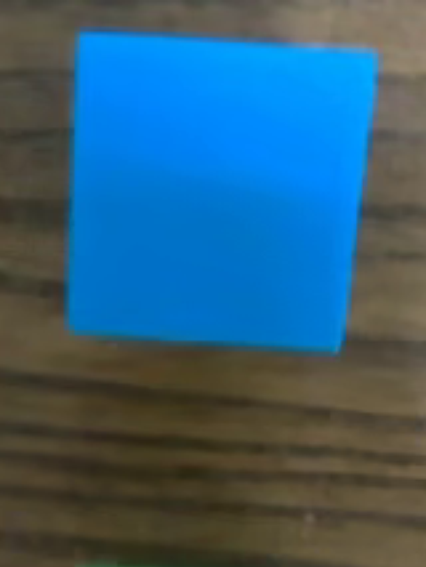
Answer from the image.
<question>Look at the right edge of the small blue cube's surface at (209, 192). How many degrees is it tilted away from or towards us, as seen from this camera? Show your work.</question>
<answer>Normal (right, down, forward): x=-0.02, y=0.06, z=-1.00
Result: 1° towards us.</answer>
